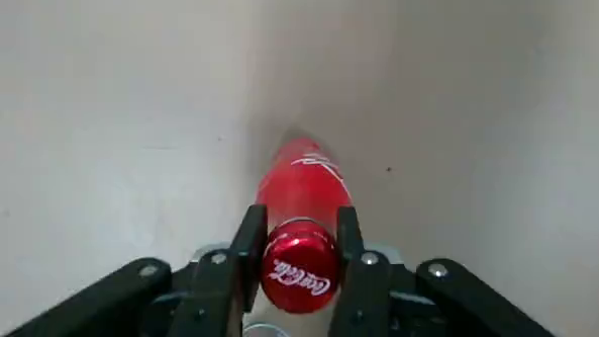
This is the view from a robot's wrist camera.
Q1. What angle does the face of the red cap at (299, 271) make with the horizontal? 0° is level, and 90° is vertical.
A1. 6°

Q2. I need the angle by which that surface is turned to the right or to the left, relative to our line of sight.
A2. left by 2°

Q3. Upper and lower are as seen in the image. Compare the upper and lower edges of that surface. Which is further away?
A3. lower

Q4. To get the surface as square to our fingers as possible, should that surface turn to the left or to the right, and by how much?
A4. turn it left by 3°

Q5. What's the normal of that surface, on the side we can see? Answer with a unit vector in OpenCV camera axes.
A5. (-0.03, 0.11, -0.99)

